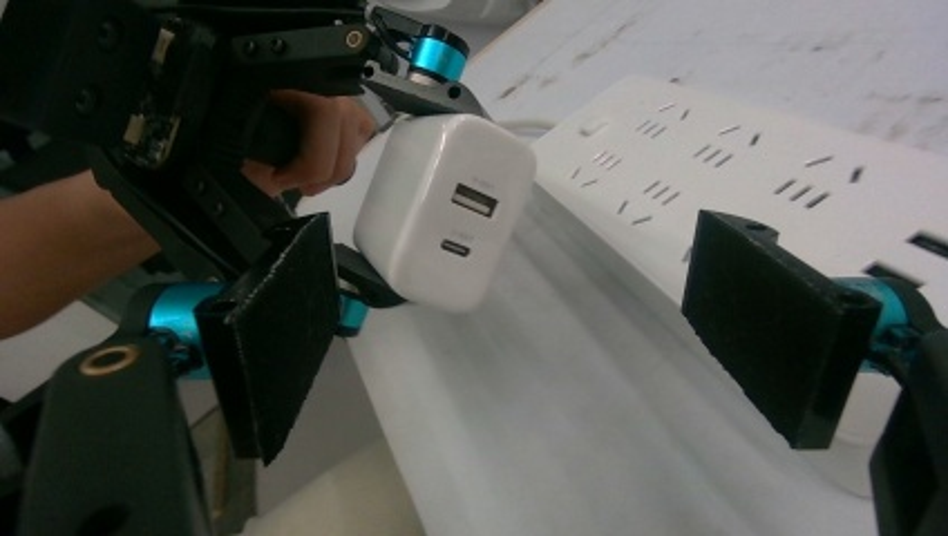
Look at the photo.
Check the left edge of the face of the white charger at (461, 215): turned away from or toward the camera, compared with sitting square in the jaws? toward
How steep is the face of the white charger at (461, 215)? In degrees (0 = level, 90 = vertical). 76 degrees
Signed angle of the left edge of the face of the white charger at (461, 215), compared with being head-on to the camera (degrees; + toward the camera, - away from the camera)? 15
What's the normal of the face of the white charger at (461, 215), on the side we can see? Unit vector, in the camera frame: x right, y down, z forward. [0.28, 0.22, -0.93]
